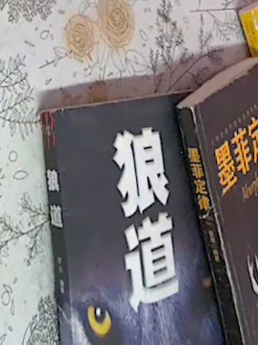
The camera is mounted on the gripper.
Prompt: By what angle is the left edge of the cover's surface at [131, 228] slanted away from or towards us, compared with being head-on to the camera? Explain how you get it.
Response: Normal (right, down, forward): [0.71, 0.04, -0.70]
Result: towards by 46 deg

